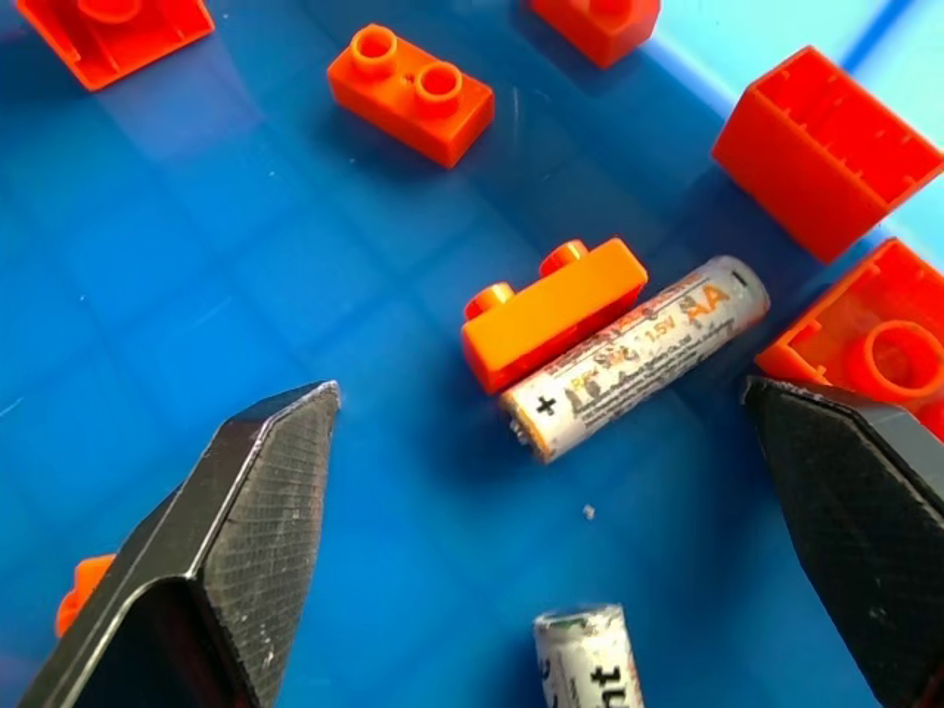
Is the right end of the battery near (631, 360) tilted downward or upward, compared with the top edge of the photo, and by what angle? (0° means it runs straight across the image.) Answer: upward by 34°
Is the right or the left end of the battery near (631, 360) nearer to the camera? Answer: the left end
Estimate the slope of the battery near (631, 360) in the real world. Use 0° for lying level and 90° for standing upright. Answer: 2°
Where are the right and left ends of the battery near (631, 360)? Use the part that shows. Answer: (756, 275) and (518, 437)
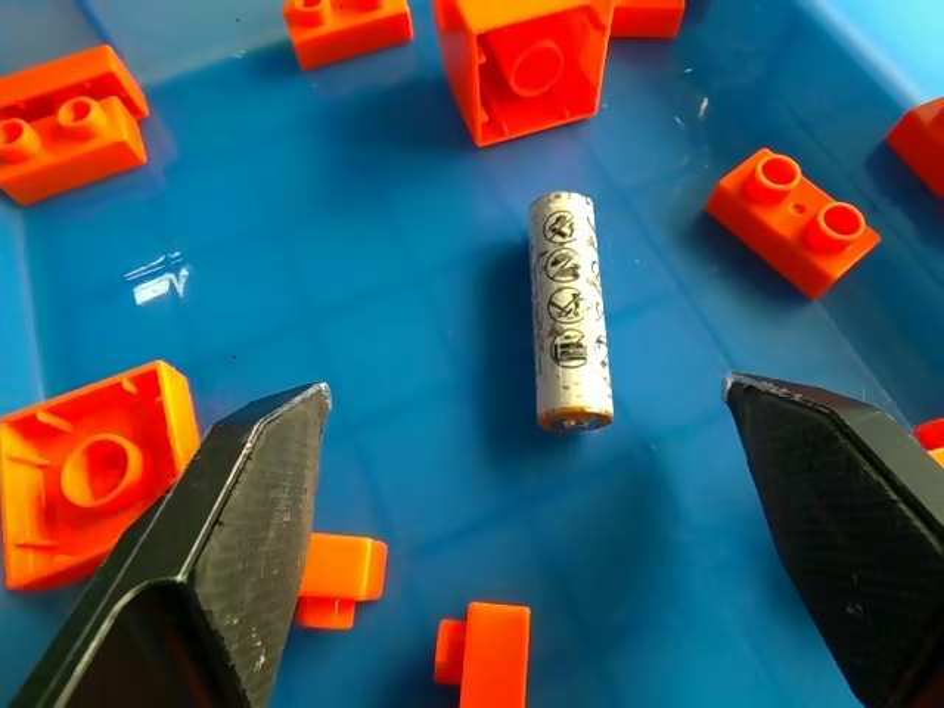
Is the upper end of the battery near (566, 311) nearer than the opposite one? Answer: no
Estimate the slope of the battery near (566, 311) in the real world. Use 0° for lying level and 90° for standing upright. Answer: 0°
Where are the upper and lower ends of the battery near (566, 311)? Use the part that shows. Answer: (557, 192) and (574, 429)
